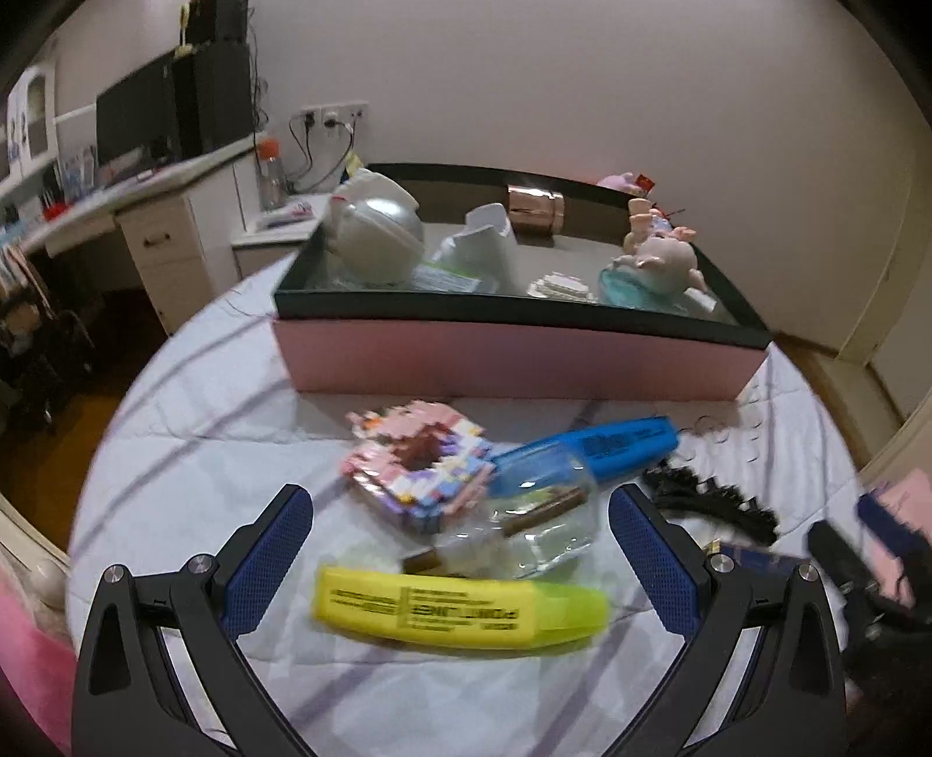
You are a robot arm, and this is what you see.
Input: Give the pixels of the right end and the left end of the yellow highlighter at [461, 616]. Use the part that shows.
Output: [610, 611] and [313, 594]
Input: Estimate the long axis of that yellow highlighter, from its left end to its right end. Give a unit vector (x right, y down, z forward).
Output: (1.00, 0.09, 0.03)
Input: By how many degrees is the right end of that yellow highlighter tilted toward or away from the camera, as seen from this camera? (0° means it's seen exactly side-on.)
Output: 5° away from the camera.
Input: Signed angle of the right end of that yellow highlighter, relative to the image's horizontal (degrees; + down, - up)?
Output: 3
